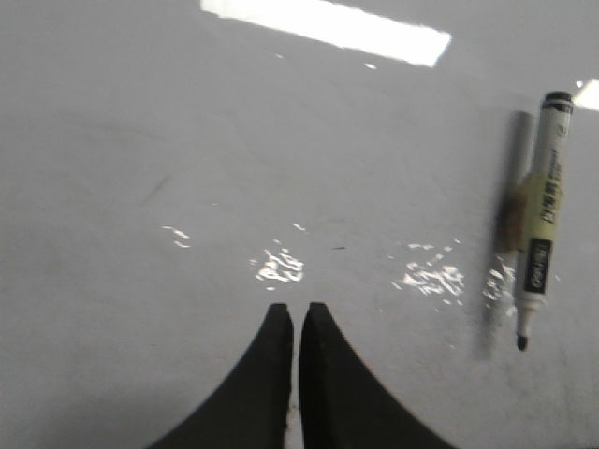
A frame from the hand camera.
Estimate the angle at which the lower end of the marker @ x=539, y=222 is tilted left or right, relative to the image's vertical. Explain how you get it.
Ends: lower x=523, y=350; upper x=556, y=92
Result: 7 deg left

